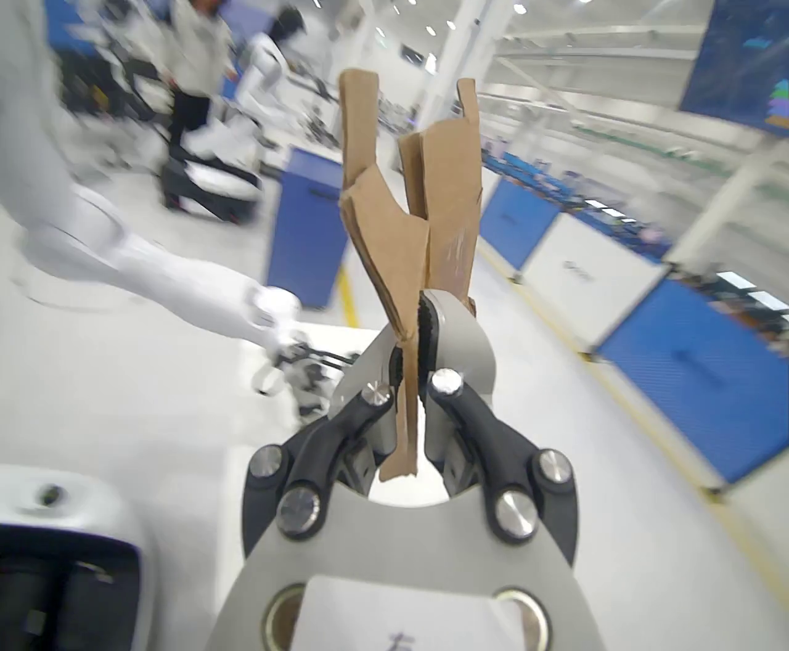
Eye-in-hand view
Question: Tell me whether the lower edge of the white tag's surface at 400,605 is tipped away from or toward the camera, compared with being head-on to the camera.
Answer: toward

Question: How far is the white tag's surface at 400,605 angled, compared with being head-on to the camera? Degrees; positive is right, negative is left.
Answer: 0

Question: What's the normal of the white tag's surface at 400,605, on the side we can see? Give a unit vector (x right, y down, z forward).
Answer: [-0.01, -0.84, -0.54]

